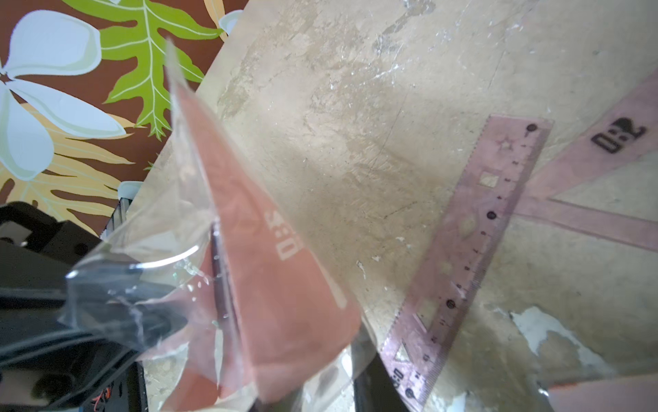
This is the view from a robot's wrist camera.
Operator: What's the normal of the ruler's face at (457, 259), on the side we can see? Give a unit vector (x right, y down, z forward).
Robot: [-0.53, -0.29, -0.79]
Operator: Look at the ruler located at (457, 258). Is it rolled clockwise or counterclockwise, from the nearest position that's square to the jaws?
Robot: Clockwise.
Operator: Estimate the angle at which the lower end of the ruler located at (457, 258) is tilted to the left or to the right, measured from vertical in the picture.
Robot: 25° to the left.
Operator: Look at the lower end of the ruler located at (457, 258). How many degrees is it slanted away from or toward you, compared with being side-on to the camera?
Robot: 5° toward me.
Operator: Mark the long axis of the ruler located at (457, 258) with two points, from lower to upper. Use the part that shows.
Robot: (395, 394) and (522, 115)
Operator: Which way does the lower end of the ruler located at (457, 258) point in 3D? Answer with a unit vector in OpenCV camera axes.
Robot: [-0.45, 0.89, -0.02]
